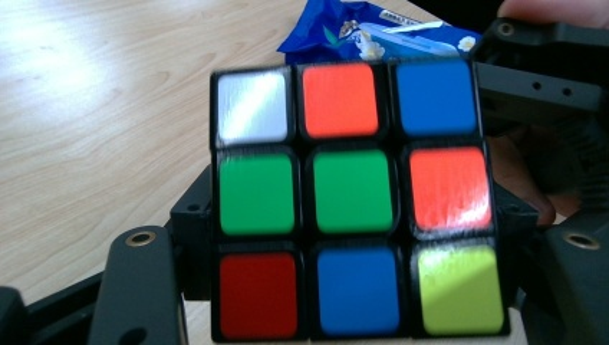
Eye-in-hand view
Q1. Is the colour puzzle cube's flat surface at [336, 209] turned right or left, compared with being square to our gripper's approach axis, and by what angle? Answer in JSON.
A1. {"direction": "left", "degrees": 6}

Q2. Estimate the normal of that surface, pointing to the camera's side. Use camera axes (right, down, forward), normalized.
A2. x=-0.10, y=-0.14, z=-0.99

